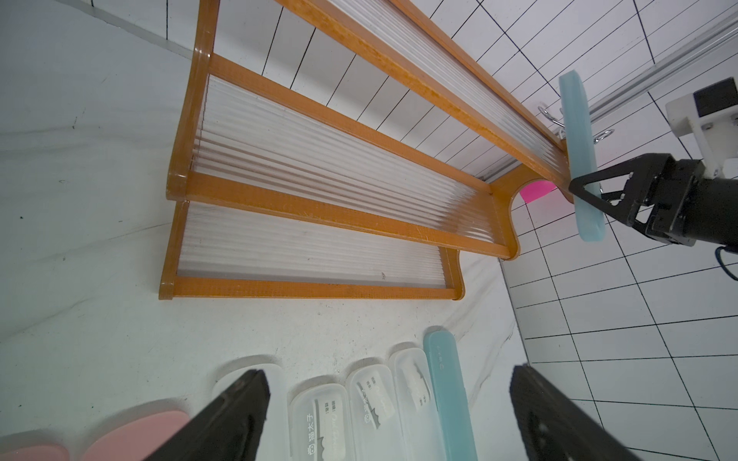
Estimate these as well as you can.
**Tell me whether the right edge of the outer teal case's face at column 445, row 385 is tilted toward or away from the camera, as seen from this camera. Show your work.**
Normal (right, down, forward): x=0.56, y=-0.31, z=-0.77
Result: away

